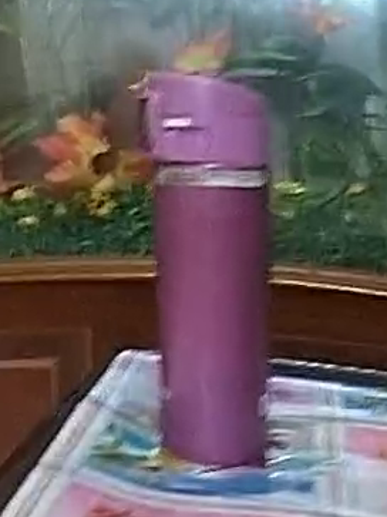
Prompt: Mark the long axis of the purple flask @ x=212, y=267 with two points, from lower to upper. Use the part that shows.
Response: x=209, y=466 and x=209, y=73

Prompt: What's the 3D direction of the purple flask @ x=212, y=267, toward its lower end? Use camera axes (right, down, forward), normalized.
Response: (-0.02, 0.99, 0.16)

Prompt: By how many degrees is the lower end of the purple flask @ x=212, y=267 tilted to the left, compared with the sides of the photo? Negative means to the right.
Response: 0

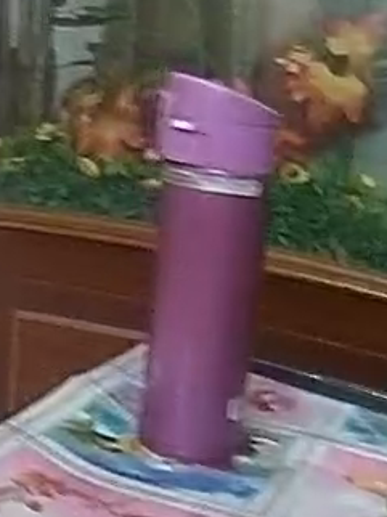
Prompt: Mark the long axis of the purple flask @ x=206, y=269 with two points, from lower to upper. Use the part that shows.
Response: x=187, y=463 and x=220, y=77

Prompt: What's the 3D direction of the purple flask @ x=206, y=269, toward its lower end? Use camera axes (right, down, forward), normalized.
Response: (-0.10, 0.97, 0.20)

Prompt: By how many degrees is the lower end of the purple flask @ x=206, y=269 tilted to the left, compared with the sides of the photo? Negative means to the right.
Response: 5

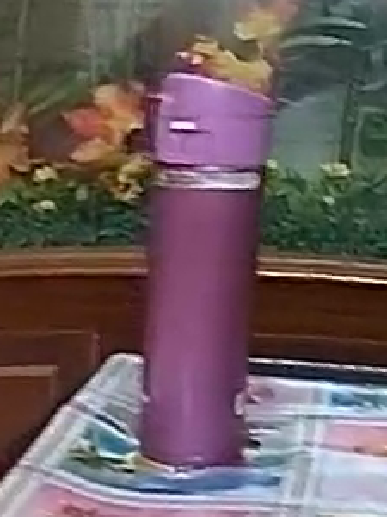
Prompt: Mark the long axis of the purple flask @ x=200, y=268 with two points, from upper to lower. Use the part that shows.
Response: x=212, y=72 and x=197, y=466

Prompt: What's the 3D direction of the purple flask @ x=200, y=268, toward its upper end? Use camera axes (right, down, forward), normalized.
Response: (0.00, -0.99, -0.17)

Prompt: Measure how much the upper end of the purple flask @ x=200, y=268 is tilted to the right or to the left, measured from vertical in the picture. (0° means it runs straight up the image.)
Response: 2° to the right

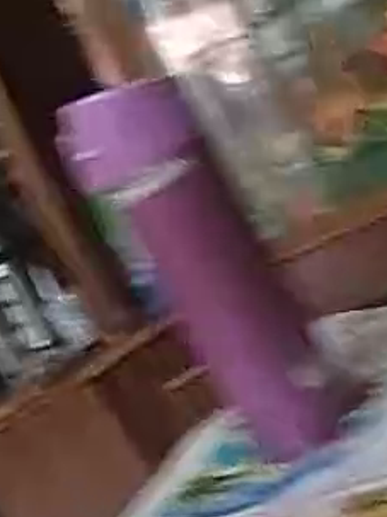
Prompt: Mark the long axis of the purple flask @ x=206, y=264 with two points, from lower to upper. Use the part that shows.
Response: x=317, y=446 and x=101, y=81

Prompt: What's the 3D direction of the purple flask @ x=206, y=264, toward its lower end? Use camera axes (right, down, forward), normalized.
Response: (0.53, 0.84, 0.08)

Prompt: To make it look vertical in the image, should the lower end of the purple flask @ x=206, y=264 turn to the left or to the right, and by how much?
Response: turn it 31° to the left

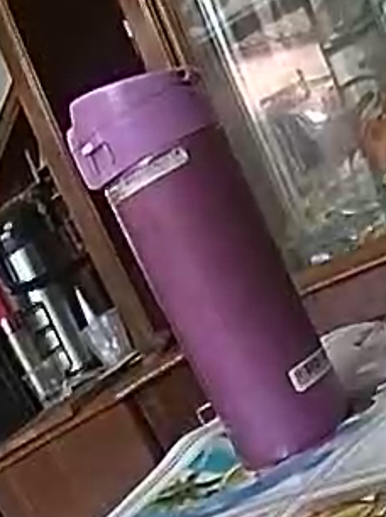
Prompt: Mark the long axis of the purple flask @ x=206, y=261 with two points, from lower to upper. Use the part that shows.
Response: x=307, y=450 and x=114, y=75

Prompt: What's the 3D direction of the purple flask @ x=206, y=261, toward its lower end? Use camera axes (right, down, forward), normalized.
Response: (0.49, 0.87, 0.02)

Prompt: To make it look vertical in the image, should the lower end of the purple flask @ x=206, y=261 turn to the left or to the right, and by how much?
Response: turn it 27° to the left

